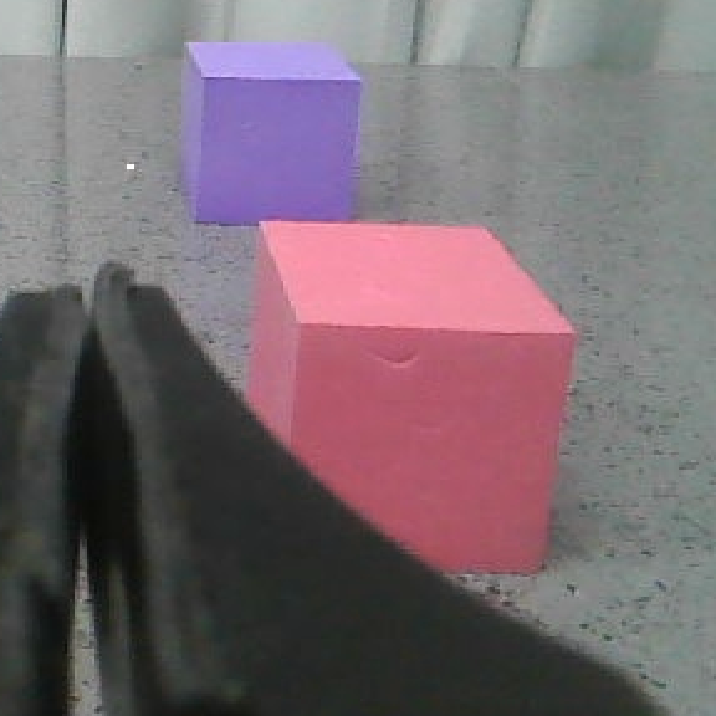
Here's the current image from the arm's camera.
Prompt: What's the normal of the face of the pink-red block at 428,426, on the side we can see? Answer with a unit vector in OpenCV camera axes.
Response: x=0.16, y=0.46, z=-0.87

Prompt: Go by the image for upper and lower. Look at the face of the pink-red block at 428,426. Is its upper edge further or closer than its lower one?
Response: Closer

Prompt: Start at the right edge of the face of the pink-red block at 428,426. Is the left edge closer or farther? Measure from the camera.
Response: Closer

